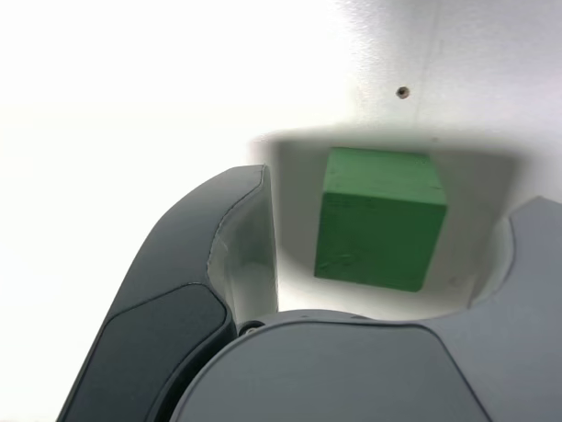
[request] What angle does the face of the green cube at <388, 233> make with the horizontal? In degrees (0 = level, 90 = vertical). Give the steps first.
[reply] Normal (right, down, forward): (-0.15, 0.48, -0.87)
Up: (-0.18, 0.51, -0.84)
Result: 3°
